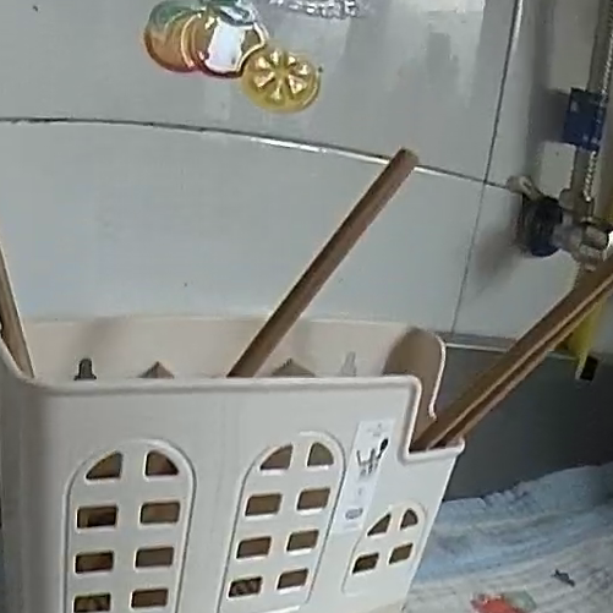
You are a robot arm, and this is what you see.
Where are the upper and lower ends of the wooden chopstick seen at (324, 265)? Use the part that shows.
(412, 151) and (237, 381)

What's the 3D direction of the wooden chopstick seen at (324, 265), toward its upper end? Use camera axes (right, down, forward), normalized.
[0.59, -0.80, -0.08]

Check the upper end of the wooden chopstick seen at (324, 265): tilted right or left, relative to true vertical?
right

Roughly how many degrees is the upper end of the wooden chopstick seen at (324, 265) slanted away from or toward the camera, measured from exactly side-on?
1° toward the camera

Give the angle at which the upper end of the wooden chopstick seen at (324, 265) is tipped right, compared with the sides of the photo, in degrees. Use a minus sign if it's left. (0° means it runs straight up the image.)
37

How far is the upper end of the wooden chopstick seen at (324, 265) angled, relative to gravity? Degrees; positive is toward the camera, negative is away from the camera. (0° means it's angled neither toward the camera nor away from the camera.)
-8

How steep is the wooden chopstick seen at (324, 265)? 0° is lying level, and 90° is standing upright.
63°

